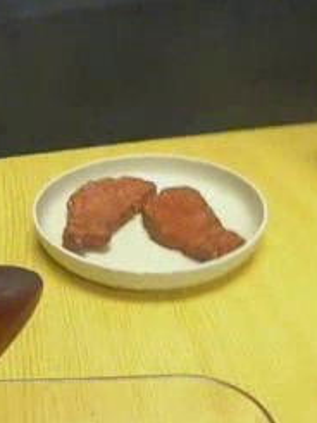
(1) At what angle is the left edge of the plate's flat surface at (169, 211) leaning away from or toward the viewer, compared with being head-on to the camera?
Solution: Toward by 5°.
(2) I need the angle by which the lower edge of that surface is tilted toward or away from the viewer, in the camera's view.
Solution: Toward by 58°.
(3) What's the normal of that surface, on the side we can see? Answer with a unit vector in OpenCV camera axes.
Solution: (0.04, -0.85, -0.53)
